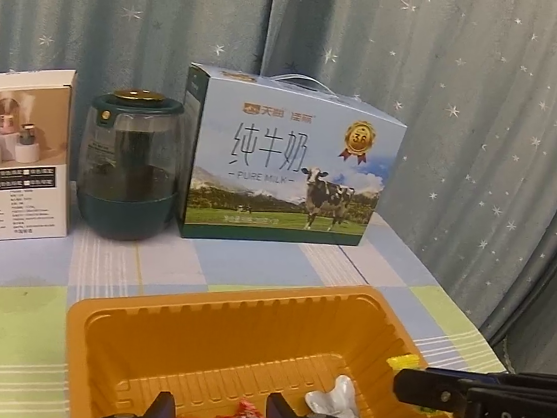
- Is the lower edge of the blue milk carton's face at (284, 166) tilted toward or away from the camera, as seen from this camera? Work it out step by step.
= Normal (right, down, forward): (0.36, 0.47, -0.81)
Result: away from the camera
